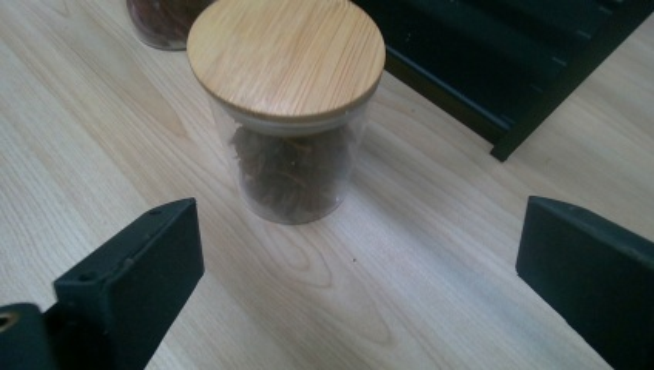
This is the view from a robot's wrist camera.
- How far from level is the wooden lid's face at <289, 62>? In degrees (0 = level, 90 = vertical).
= 0°
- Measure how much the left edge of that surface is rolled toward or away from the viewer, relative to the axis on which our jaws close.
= Toward the viewer by 4°
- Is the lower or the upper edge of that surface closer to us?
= The lower edge
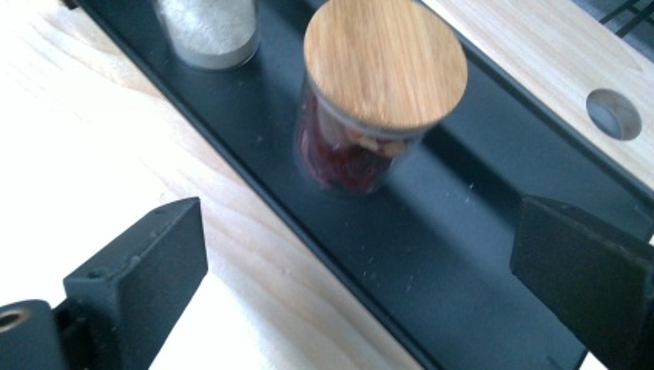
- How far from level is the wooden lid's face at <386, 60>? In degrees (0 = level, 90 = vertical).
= 0°
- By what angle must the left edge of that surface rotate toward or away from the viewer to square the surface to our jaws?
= Turn it away from the viewer by 9°
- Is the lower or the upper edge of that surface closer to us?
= The lower edge
